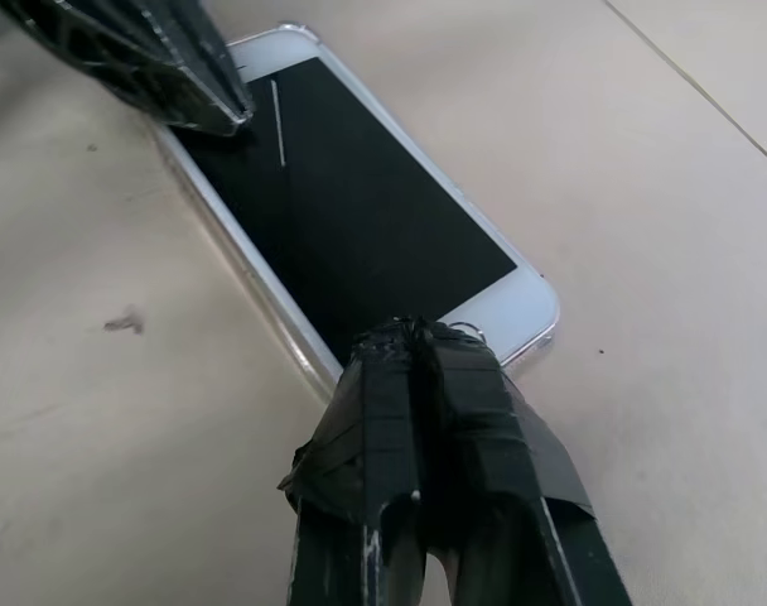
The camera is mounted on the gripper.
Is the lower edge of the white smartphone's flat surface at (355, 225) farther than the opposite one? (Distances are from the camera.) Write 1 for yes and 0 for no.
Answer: 0
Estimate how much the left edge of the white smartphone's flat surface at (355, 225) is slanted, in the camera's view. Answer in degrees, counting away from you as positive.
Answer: -7
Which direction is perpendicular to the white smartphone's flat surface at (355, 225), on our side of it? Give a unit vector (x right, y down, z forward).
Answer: (0.15, -0.41, -0.90)
